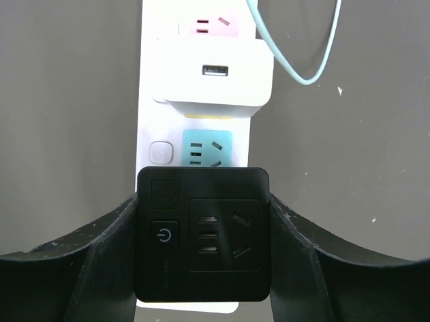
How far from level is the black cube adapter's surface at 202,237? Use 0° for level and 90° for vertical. 12°
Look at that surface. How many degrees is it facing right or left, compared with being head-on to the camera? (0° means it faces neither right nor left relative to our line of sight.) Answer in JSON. {"direction": "none", "degrees": 0}
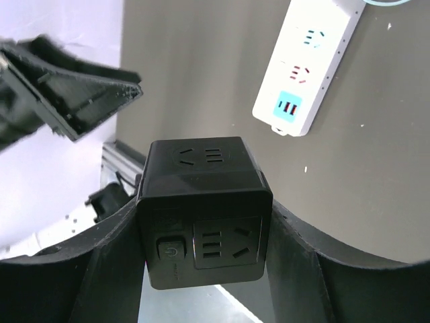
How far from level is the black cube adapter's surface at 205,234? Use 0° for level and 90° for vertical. 51°
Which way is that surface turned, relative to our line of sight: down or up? Down
